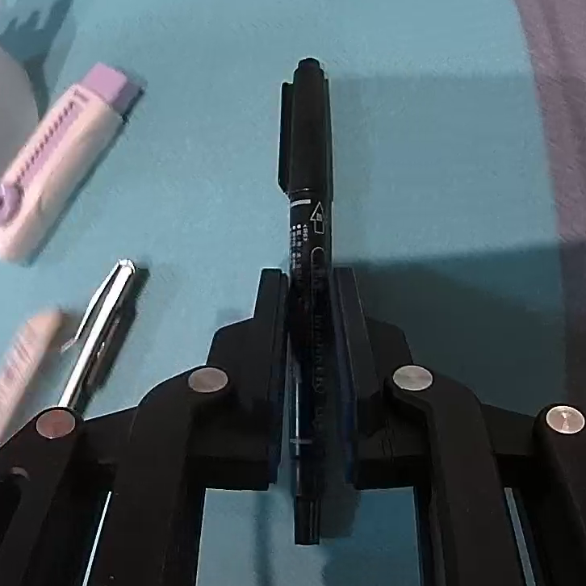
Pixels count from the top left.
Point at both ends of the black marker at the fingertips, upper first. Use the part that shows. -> x=306, y=59 and x=309, y=544
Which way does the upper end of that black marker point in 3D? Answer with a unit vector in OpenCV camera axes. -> (0.00, -0.99, 0.16)
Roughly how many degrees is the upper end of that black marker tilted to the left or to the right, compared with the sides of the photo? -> 0 deg.
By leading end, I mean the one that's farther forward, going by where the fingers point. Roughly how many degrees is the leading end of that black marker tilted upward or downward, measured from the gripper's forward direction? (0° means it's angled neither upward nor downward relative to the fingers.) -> Up by 50 deg.
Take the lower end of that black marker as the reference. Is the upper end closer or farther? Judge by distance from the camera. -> Farther.
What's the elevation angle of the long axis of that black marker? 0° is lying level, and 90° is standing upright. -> 0 deg.
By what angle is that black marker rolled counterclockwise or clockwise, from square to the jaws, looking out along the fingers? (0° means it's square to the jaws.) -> 0 deg.
